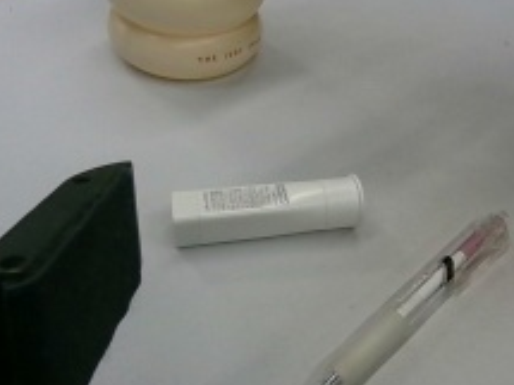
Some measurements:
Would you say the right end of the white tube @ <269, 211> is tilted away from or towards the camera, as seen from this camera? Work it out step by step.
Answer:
Ends: right <364, 199>; left <172, 223>
Axis, left to right (right, down, forward): [0.99, -0.11, 0.13]
Result: away
